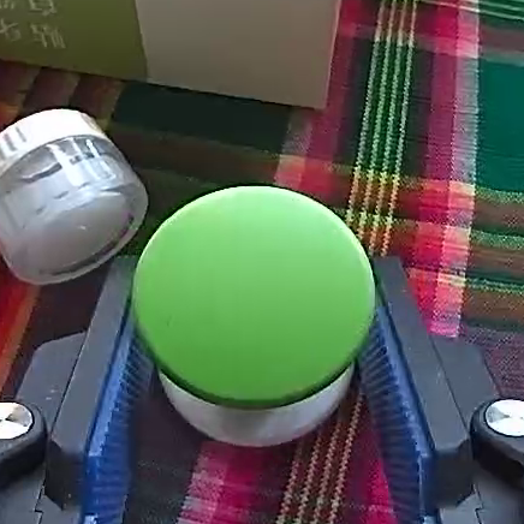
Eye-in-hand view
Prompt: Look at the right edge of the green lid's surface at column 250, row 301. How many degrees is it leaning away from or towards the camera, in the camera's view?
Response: 0°

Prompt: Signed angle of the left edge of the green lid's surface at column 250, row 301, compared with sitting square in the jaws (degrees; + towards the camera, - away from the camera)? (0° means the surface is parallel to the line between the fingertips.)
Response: 0

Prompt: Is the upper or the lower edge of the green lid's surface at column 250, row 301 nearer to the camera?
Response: The lower edge

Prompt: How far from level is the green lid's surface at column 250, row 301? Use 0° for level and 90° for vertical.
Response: 3°

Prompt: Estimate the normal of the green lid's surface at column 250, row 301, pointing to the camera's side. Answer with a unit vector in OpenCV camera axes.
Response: [0.02, -0.38, -0.93]

